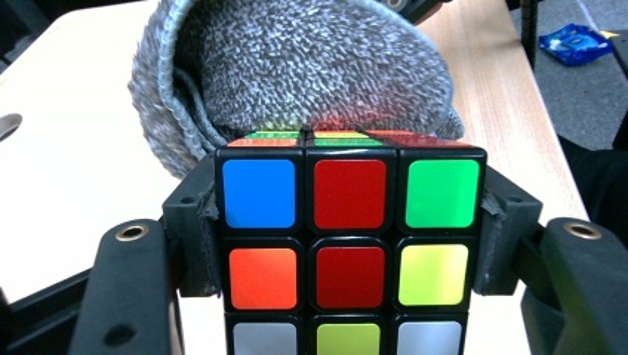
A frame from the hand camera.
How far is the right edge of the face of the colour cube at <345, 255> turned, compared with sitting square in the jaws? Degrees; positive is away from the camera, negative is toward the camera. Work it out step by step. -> Normal (right, down, forward): [0.02, 0.23, -0.97]
Line between the fingertips: [1.00, 0.00, 0.00]
Result: 1
